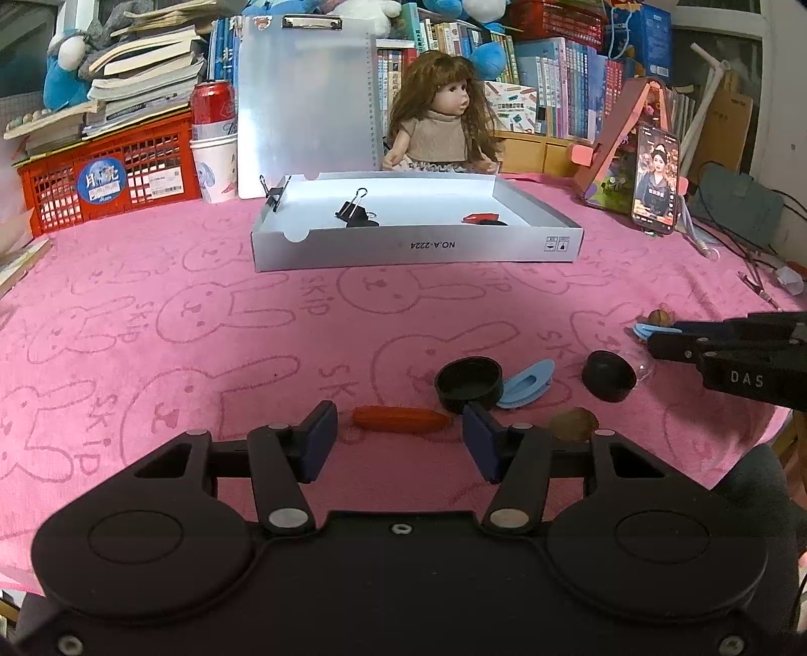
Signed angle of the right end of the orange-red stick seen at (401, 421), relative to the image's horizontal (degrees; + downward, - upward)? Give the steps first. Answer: Ends: right (452, 423); left (351, 417)
Result: 3
